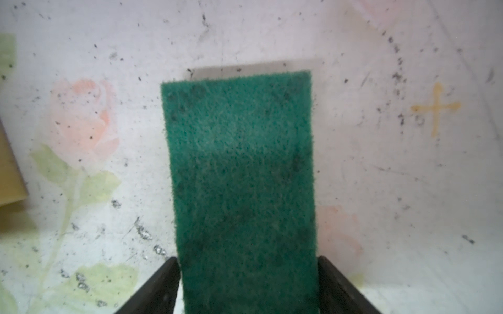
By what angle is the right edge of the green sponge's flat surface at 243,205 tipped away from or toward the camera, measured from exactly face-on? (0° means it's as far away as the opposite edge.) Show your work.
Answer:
Normal (right, down, forward): x=0.00, y=0.05, z=-1.00
Result: Toward by 2 degrees
